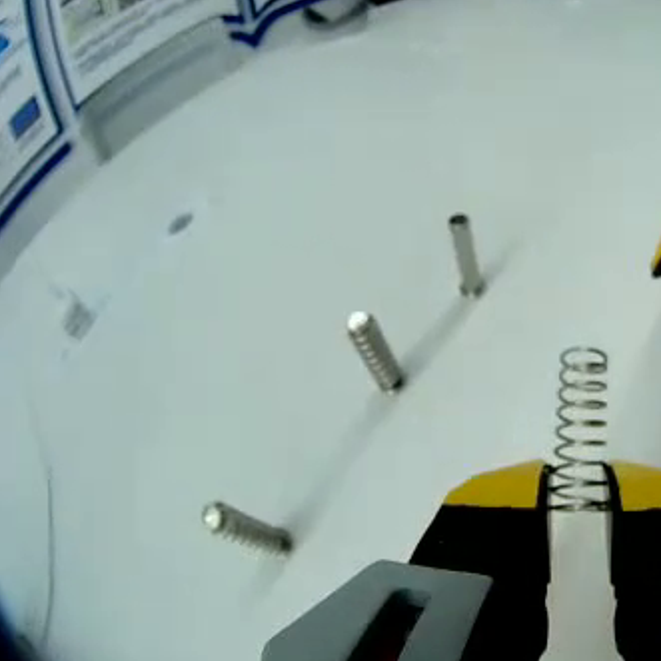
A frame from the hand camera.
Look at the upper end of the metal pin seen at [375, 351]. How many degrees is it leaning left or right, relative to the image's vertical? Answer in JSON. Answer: {"direction": "left", "degrees": 28}
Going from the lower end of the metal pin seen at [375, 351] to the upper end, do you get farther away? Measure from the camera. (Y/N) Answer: N
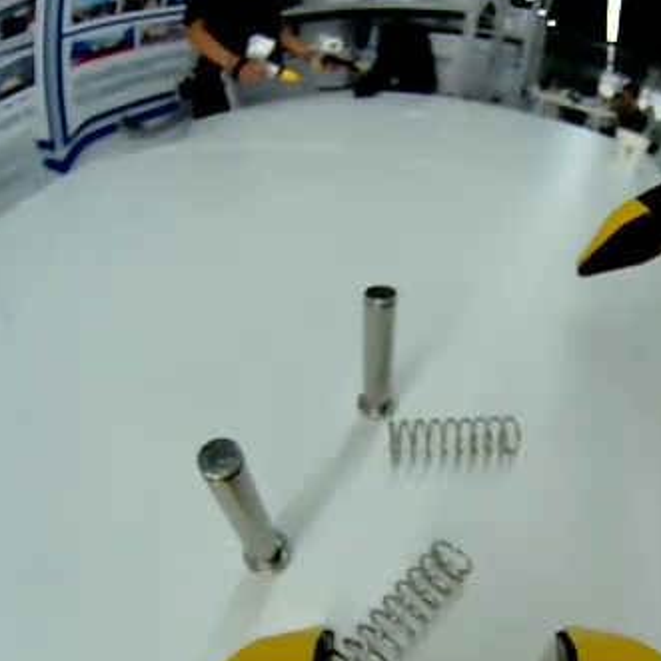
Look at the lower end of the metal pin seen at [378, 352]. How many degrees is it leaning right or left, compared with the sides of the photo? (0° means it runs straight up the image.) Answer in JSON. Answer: {"direction": "left", "degrees": 1}
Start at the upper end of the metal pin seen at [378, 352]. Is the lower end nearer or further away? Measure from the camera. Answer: further away
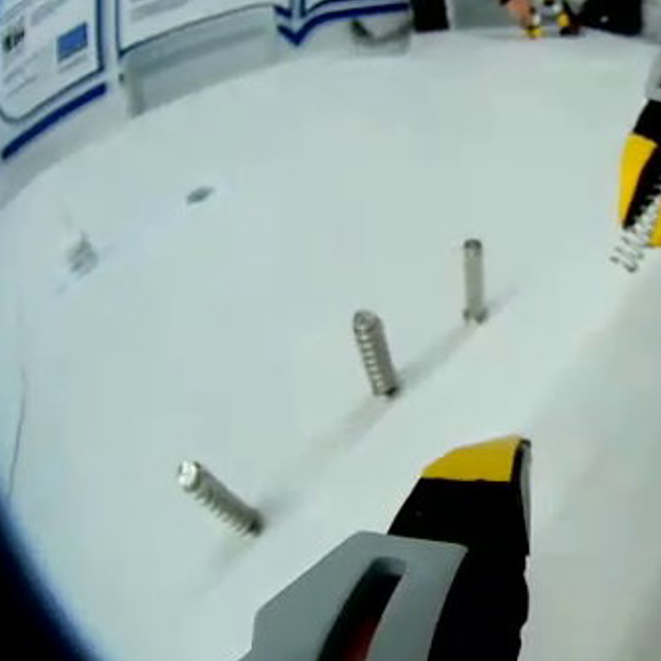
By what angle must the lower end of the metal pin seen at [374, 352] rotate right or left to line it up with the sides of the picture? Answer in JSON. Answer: {"turn": "left", "degrees": 17}
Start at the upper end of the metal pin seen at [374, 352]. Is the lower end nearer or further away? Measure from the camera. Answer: further away
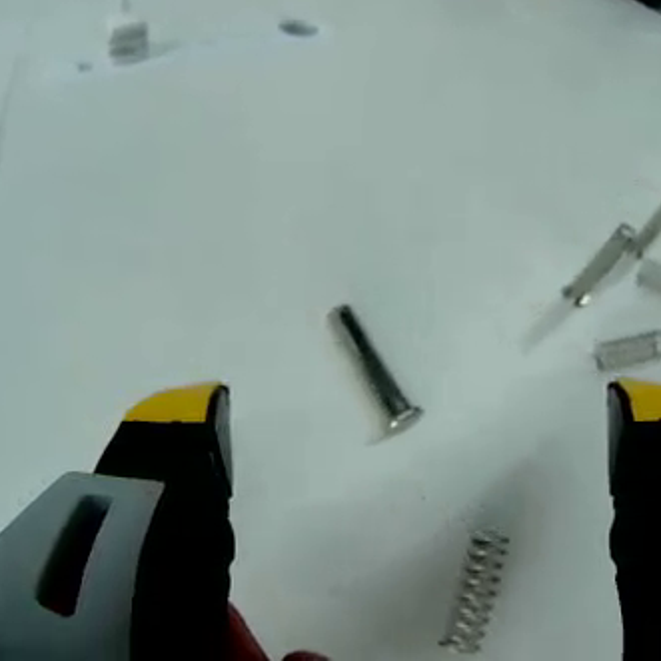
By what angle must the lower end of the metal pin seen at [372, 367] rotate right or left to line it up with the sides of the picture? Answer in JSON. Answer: {"turn": "left", "degrees": 30}
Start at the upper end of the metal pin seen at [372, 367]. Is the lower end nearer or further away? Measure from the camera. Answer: nearer
